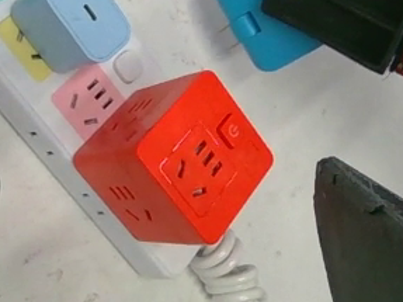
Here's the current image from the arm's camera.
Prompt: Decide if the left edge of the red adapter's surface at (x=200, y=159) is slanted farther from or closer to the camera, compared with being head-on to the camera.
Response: closer to the camera

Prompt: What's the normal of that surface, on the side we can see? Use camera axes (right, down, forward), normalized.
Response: (0.61, -0.07, -0.79)

